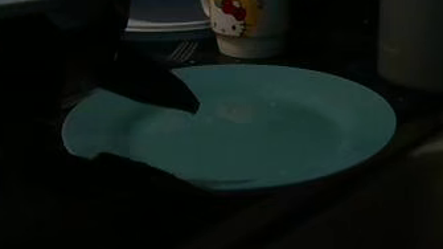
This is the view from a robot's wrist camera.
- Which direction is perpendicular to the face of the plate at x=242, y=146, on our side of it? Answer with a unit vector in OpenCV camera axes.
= x=-0.01, y=-0.91, z=-0.41
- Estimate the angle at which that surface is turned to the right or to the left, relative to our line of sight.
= 0°
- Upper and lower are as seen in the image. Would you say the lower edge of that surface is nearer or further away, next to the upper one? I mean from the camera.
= nearer
